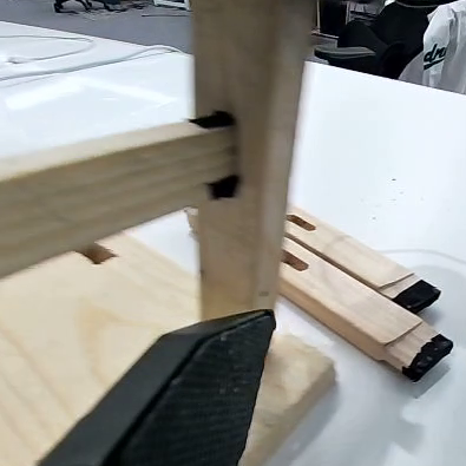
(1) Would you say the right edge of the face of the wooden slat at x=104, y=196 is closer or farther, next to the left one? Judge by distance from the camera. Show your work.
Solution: Normal (right, down, forward): [0.63, 0.34, -0.70]
Result: Farther.
